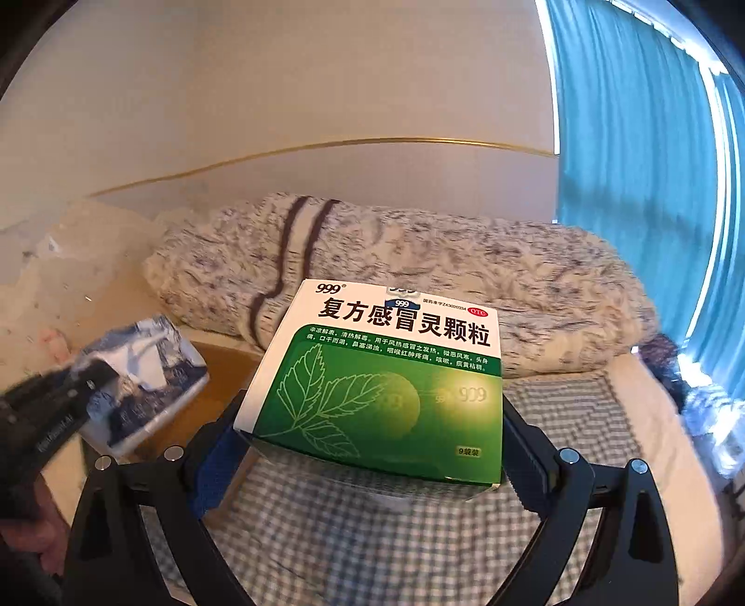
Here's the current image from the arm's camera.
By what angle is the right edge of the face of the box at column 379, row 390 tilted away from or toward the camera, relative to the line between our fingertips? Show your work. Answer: Normal (right, down, forward): (-0.01, -0.66, -0.75)
Line between the fingertips: (1.00, 0.00, 0.00)
Result: toward the camera by 1 degree
